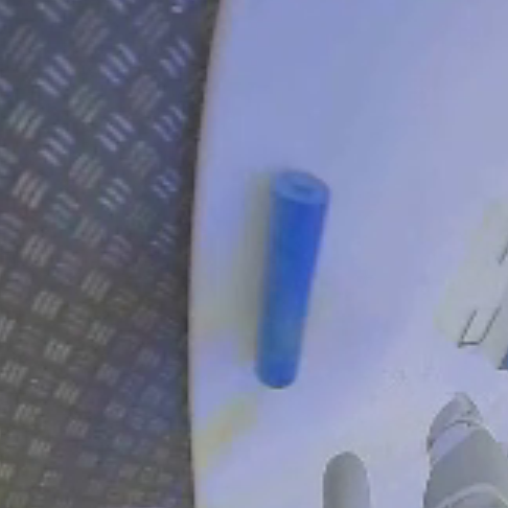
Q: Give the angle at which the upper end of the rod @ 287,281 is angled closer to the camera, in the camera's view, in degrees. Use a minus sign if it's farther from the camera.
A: 28
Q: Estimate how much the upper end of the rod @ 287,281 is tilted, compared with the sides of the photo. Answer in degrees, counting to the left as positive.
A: -9
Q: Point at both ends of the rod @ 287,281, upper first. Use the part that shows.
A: 306,173 and 273,387
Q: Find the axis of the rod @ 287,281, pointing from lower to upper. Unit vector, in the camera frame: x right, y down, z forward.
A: (0.11, -0.90, -0.42)
